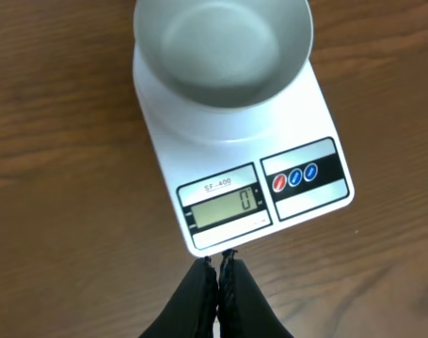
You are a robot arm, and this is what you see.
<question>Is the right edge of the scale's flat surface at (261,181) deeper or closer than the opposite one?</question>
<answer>Deeper.</answer>
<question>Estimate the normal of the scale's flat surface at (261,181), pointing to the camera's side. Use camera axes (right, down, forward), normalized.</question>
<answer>x=0.09, y=-0.03, z=-1.00</answer>
